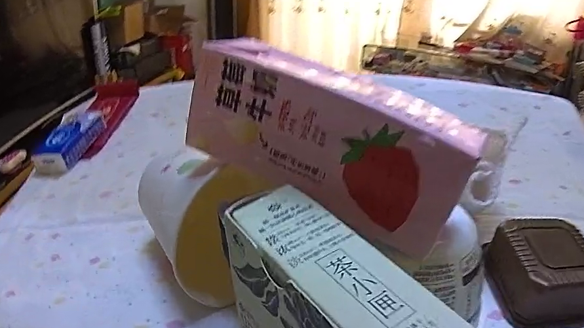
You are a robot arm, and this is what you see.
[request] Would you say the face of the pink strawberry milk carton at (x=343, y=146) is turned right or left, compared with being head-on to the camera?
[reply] Left
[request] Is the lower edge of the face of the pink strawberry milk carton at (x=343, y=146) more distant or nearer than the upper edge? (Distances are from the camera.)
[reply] More distant
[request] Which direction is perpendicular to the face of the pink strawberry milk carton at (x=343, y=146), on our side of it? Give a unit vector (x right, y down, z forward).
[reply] [-0.52, 0.28, -0.81]
